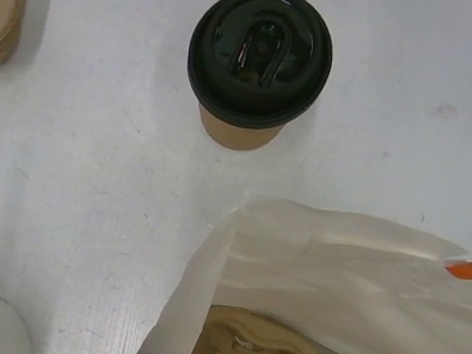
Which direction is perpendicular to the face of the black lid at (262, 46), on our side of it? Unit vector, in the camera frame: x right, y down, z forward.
x=0.13, y=-0.28, z=-0.95
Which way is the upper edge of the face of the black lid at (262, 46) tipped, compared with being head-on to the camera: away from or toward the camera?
away from the camera
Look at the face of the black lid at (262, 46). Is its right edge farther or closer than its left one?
farther
